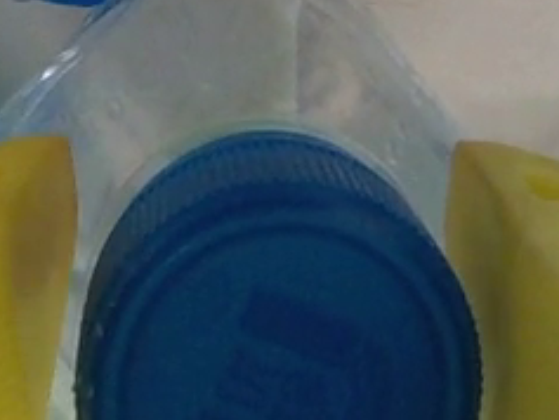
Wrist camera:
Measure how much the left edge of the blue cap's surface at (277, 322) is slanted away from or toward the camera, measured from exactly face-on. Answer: toward by 7 degrees
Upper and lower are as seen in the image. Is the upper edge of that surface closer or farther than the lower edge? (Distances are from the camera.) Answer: closer
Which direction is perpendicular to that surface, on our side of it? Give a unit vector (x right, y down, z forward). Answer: [0.12, 0.27, -0.96]
